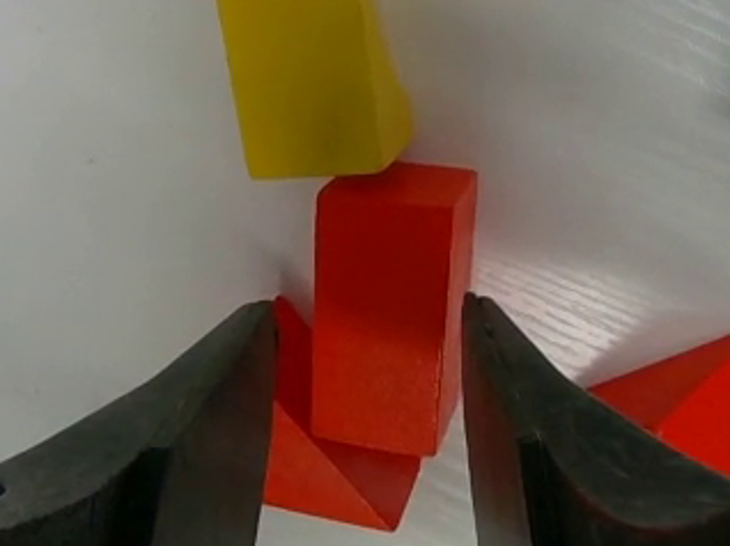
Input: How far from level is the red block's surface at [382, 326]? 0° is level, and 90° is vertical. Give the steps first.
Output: Normal (right, down, forward): (-0.30, 0.34, -0.89)
Up: (-0.27, 0.38, -0.88)
Result: 3°
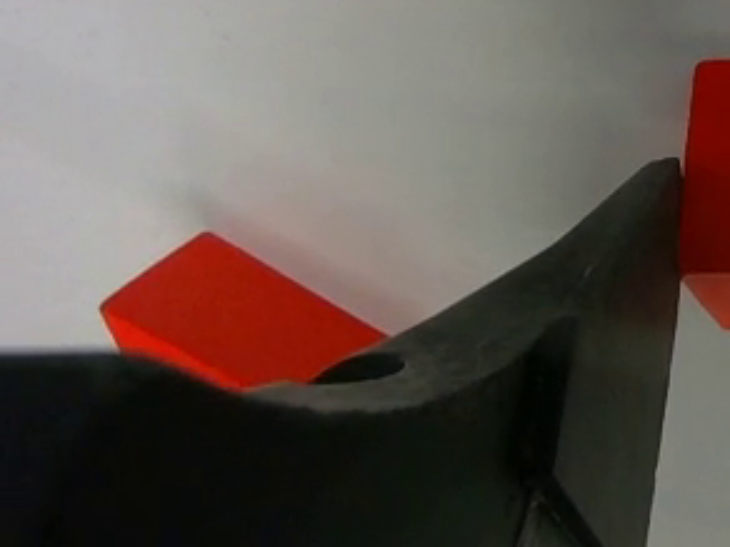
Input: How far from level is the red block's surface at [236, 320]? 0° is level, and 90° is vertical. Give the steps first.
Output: Normal (right, down, forward): (0.32, -0.70, -0.63)
Up: (-0.46, 0.47, -0.75)
Result: 90°
